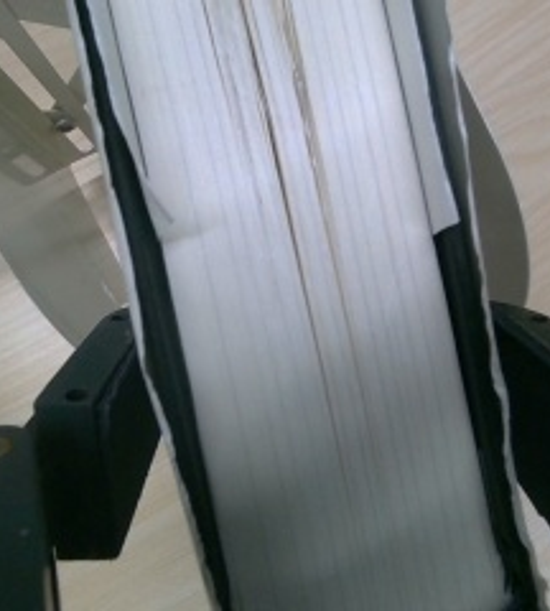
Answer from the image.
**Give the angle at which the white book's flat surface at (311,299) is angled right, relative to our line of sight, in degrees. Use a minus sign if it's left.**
9

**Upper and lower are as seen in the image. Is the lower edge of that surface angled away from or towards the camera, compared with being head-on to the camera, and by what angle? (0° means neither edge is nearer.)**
0 degrees

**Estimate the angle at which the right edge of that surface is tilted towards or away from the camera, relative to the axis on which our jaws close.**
4 degrees away

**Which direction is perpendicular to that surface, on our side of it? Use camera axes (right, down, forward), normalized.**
[0.09, 0.00, -1.00]

